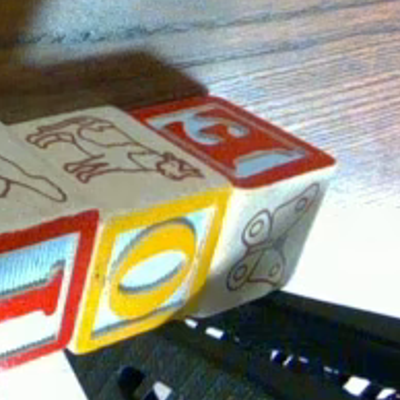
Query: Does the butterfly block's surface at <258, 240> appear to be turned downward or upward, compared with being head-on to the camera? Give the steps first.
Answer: Normal (right, down, forward): x=0.70, y=0.54, z=-0.47
Result: Downward
